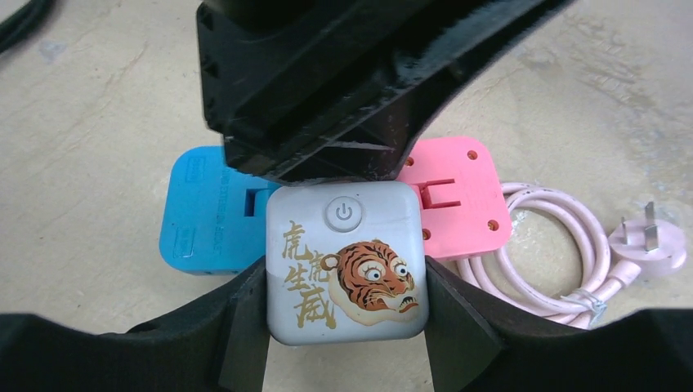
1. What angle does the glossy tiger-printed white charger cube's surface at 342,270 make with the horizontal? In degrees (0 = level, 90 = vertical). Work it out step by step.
Normal (right, down, forward): [0.04, -0.24, -0.97]
Up: [0.06, -0.27, -0.96]
Result: 2°
